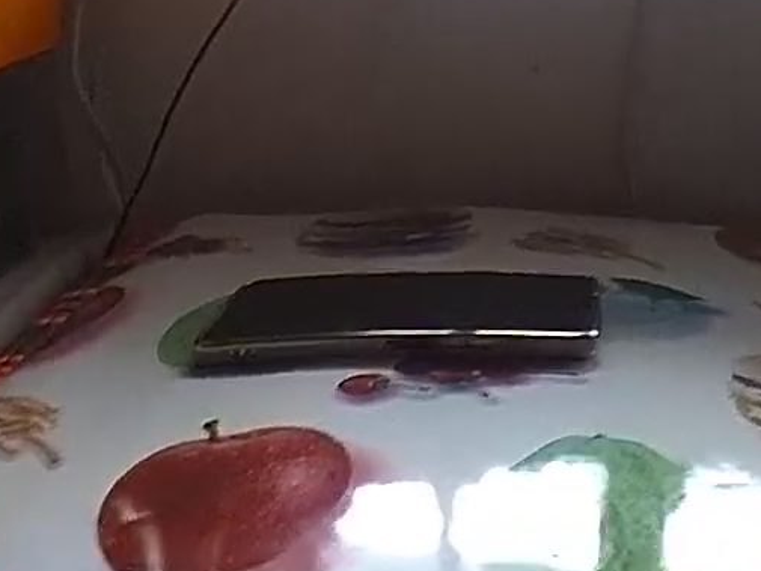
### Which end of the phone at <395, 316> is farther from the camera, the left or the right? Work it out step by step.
Ends: right <600, 318>; left <191, 332>
Axis, left to right (right, down, forward): [0.98, 0.00, -0.20]
Result: the left end

